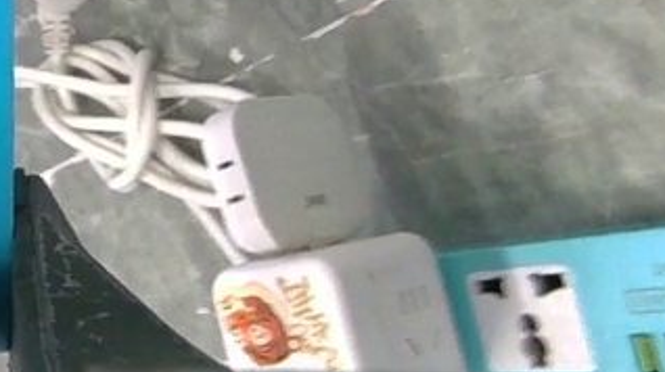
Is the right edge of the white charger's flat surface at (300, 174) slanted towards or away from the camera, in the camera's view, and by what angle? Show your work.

Normal (right, down, forward): (0.76, -0.28, -0.59)
Result: Away by 50°

